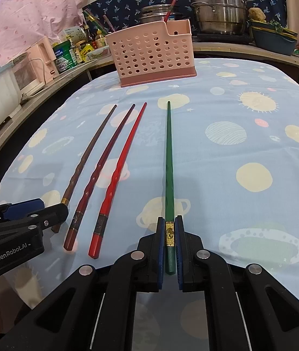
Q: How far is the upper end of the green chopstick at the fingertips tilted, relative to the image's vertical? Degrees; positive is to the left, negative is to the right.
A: 1
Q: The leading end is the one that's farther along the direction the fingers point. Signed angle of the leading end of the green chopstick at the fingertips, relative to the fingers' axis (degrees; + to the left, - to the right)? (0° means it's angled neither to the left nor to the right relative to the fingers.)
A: 1
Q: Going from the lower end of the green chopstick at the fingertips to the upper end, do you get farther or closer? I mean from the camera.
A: Farther
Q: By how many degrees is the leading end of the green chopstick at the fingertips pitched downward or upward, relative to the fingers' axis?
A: Up by 36°
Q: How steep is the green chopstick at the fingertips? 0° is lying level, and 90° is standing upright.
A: 2°
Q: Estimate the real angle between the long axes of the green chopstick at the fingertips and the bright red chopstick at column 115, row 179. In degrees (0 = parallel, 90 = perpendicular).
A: 7°
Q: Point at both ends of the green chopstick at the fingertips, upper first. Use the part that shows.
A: column 168, row 101 and column 170, row 274
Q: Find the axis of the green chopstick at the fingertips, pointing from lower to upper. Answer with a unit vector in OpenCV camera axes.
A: [0.07, -0.75, 0.66]
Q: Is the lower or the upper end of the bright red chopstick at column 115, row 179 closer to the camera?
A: Lower
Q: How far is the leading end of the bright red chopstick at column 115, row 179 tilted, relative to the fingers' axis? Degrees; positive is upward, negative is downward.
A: 39
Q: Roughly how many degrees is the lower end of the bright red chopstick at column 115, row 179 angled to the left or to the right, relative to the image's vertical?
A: Left by 19°
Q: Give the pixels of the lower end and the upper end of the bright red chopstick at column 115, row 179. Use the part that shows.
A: column 92, row 258 and column 146, row 102
